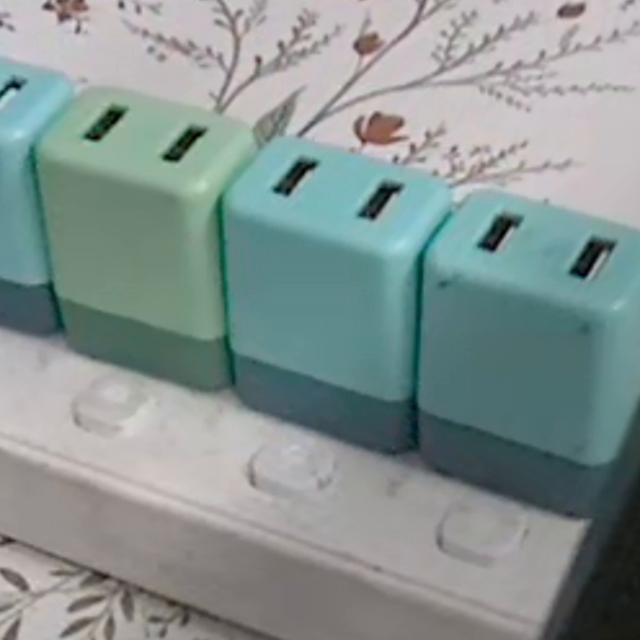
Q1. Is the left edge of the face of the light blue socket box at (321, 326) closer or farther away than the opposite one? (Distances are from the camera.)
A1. Farther away

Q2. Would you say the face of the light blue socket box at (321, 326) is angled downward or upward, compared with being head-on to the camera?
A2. Down

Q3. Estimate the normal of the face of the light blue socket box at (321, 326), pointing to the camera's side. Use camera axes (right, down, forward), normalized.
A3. [-0.45, 0.54, -0.71]

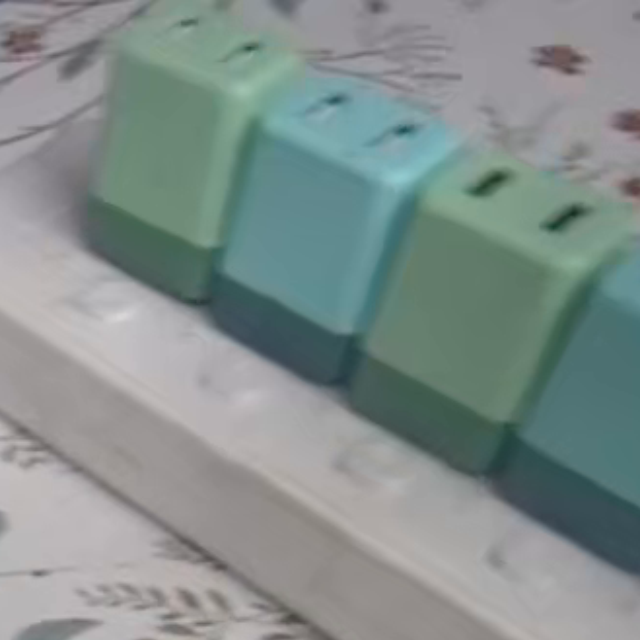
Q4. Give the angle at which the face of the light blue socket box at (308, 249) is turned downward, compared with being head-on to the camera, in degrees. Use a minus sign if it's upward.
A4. 22

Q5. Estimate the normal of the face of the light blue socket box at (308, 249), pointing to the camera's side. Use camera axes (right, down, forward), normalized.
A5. [-0.54, 0.33, -0.77]

